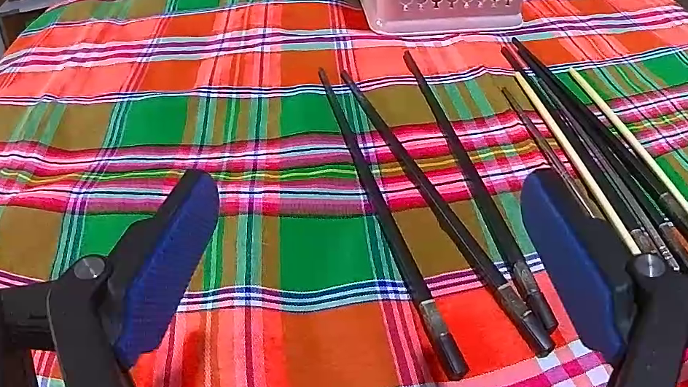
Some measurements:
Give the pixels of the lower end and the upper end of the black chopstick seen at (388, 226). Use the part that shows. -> (460, 377) and (319, 69)
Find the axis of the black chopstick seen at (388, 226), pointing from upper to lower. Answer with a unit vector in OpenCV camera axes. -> [0.26, 0.71, -0.66]
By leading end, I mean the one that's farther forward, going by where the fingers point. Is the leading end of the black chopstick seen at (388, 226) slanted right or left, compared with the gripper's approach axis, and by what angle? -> 18 degrees left
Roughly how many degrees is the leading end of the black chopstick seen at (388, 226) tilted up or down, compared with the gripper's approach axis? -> 14 degrees up
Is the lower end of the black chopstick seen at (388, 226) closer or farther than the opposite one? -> Closer
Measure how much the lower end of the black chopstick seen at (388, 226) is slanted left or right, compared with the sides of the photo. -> 25 degrees right
